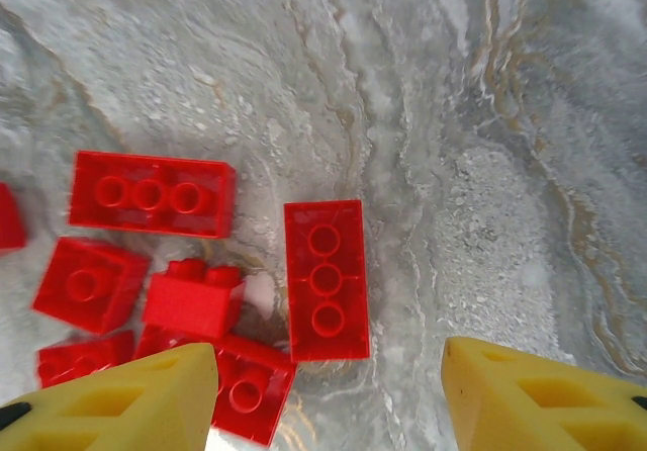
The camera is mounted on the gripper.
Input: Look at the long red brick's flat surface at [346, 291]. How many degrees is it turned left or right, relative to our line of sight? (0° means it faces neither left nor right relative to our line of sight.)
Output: 1 degree left.
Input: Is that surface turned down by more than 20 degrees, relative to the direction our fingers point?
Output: No.
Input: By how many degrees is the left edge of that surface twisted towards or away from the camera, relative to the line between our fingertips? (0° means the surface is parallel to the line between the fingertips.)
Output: 3 degrees away.
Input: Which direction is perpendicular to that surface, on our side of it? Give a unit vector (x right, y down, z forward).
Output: x=-0.07, y=-0.01, z=-1.00
